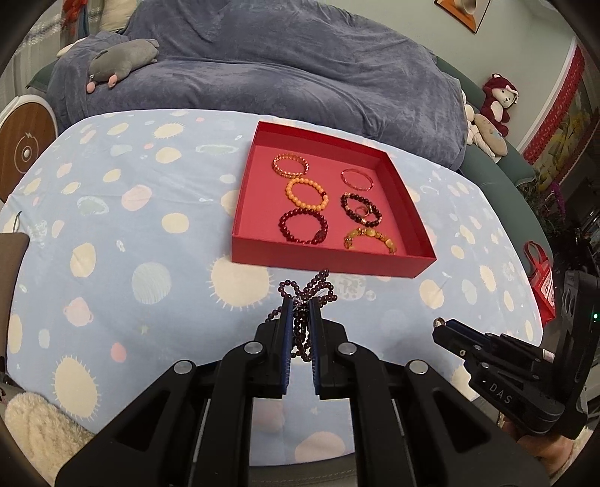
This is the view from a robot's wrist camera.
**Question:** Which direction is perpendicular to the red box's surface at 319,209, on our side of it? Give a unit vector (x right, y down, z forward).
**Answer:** (0.25, -0.56, -0.79)

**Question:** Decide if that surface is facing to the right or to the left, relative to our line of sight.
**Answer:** right

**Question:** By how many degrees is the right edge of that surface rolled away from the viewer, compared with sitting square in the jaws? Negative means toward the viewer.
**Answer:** 14

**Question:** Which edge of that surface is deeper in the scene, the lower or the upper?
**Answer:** the upper edge

